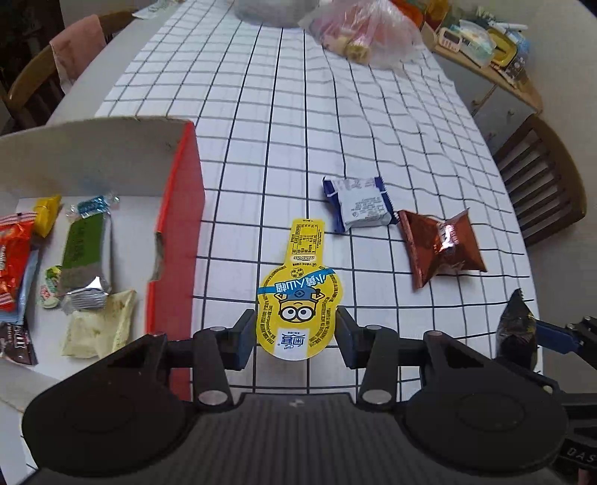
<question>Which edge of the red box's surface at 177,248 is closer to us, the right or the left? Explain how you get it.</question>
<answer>Normal (right, down, forward): (0.99, 0.06, 0.16)
Result: Left</answer>
